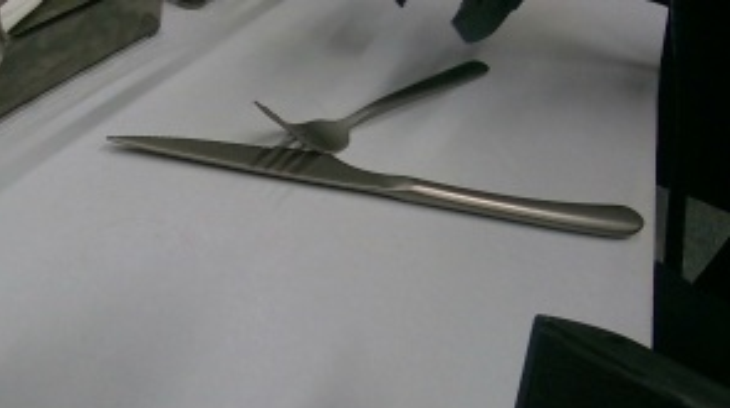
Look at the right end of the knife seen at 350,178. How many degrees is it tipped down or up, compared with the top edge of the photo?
down by 11 degrees
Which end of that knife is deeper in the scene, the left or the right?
right
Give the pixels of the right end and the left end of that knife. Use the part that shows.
639,233 and 110,133
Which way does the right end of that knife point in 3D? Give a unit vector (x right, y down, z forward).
[0.95, 0.20, 0.26]
